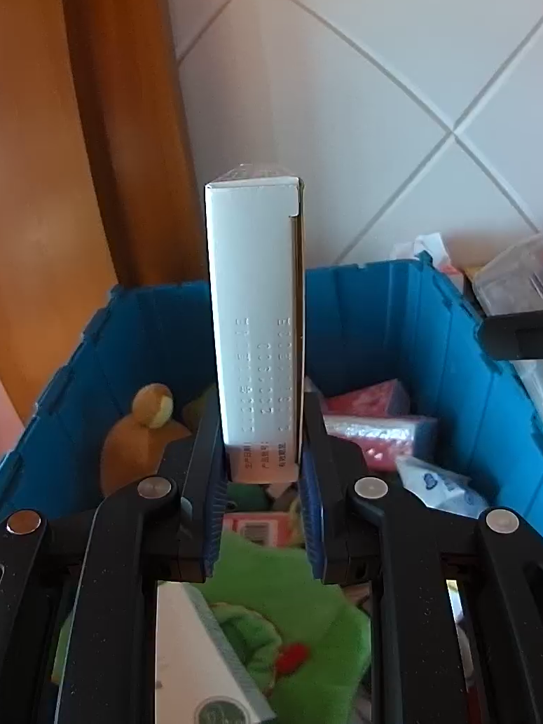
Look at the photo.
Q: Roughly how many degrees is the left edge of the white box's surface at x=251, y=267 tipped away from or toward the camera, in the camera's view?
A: Away by 5°
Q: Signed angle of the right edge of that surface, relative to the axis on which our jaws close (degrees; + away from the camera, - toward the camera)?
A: -4
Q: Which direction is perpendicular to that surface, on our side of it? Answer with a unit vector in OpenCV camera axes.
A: [-0.04, 0.33, -0.94]
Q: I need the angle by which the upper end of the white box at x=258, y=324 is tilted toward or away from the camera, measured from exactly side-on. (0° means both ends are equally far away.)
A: Toward by 19°
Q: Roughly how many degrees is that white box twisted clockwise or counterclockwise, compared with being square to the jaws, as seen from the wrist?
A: Counterclockwise by 2°
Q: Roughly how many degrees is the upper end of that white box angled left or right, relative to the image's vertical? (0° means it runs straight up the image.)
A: Left by 2°
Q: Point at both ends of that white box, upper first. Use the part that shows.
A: x=253, y=165 and x=264, y=483
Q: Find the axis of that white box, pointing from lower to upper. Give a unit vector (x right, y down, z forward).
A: [-0.03, -0.93, -0.37]
